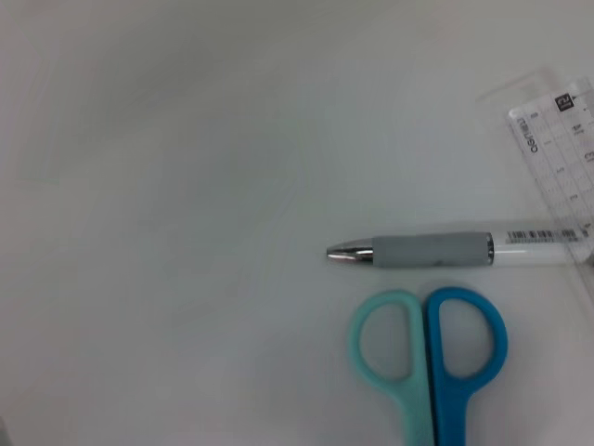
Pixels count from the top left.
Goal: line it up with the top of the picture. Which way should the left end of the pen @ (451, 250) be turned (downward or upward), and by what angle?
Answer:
Turn it 1 degree upward
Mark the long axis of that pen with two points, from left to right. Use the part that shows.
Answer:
(327, 252) and (593, 247)
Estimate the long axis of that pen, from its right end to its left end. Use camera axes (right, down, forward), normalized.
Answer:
[-0.99, 0.03, 0.16]
